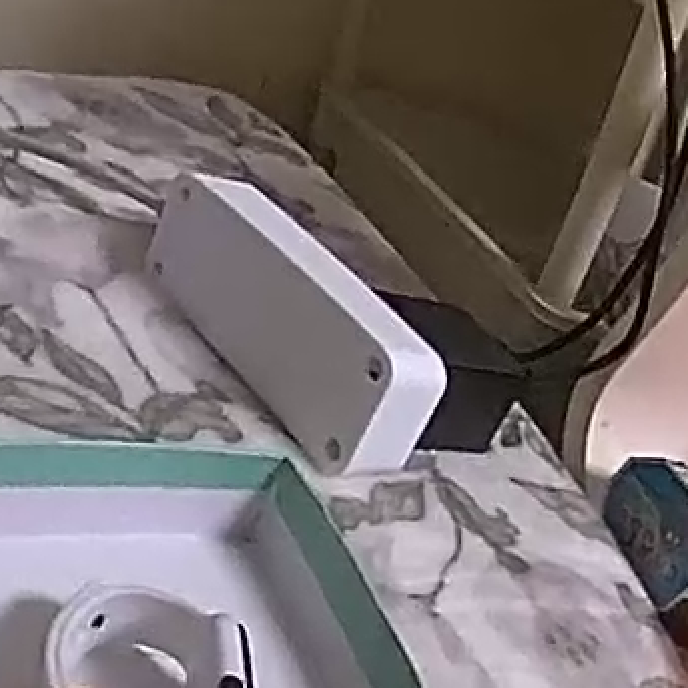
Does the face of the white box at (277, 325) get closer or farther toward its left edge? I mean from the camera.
farther
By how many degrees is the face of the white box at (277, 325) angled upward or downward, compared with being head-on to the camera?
3 degrees up
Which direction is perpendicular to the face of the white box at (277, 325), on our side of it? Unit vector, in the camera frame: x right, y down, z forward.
[-0.66, -0.04, -0.75]
